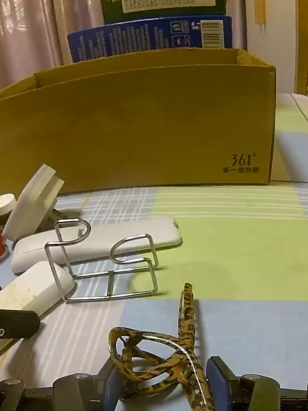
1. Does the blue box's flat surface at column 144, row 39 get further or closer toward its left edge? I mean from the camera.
further
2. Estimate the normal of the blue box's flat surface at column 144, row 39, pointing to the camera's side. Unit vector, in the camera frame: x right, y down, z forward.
(-0.19, 0.55, -0.82)
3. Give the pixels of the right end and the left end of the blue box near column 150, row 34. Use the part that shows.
column 231, row 31 and column 69, row 48
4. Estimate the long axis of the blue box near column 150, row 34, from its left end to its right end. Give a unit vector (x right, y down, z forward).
(0.97, 0.00, -0.22)
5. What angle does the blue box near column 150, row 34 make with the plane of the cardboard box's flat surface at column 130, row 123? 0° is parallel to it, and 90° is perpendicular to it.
6°
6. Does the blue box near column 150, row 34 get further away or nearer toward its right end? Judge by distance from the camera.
nearer
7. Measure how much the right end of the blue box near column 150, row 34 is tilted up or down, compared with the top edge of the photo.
6° up
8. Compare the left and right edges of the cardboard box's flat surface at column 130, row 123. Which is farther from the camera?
left
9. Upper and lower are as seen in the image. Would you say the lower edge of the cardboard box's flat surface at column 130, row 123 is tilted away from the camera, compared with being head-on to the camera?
yep
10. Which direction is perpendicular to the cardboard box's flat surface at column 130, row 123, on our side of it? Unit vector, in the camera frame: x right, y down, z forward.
(-0.09, 0.56, -0.83)
